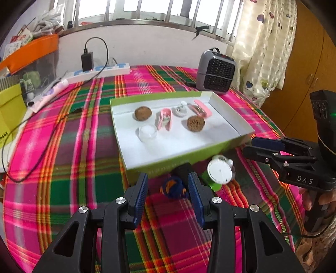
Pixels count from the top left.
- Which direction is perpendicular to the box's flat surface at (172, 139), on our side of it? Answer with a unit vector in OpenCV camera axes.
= (0.16, -0.68, -0.71)
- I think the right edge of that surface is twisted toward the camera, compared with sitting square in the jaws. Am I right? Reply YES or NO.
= NO
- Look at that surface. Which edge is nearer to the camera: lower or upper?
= Lower.
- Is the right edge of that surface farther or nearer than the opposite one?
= Farther.
